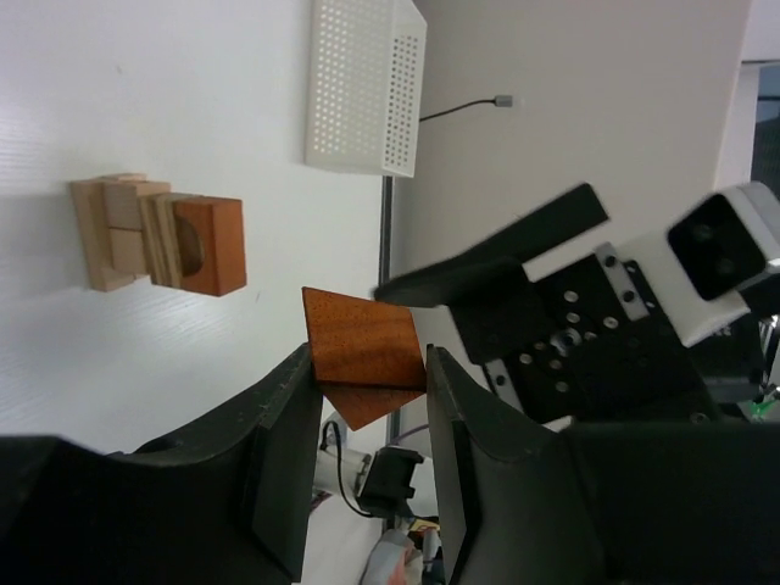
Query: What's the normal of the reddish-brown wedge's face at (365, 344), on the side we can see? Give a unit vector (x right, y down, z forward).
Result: [0.49, -0.51, -0.71]
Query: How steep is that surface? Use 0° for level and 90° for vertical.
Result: 51°
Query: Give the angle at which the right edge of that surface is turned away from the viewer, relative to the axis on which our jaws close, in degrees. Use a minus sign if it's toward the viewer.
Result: 30
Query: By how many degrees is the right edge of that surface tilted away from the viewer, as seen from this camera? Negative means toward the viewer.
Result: 30
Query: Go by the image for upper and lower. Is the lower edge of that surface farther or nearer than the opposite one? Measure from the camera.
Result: nearer
